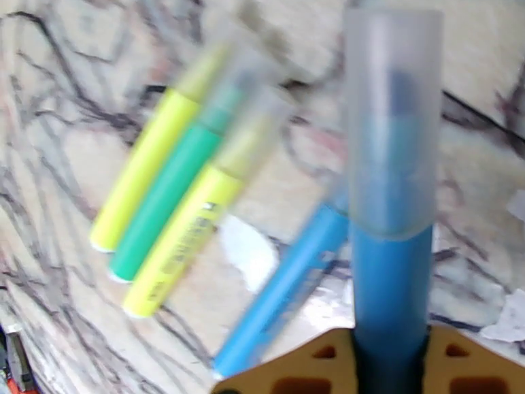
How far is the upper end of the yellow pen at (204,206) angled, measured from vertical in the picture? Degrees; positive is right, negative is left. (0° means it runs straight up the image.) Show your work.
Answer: Ends: upper (285,95); lower (130,316)
Result: 35
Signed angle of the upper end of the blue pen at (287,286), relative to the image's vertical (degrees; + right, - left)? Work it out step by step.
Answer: Ends: upper (354,187); lower (222,379)
Result: 35
